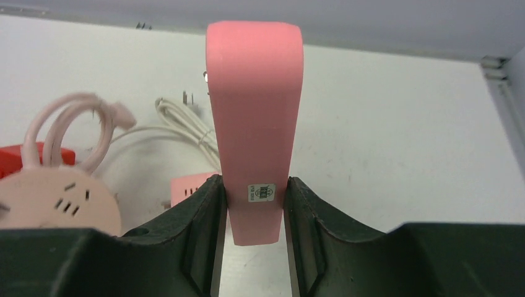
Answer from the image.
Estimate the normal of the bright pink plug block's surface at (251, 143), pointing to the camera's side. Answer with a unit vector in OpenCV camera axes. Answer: [0.05, 0.77, -0.63]
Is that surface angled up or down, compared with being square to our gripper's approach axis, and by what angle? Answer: down by 1 degree
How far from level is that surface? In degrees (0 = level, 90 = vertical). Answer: 81 degrees
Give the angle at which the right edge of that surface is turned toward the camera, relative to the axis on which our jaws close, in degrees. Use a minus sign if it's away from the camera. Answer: -3
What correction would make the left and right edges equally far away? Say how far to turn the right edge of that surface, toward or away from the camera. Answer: turn it toward the camera by 2 degrees
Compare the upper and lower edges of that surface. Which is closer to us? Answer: upper
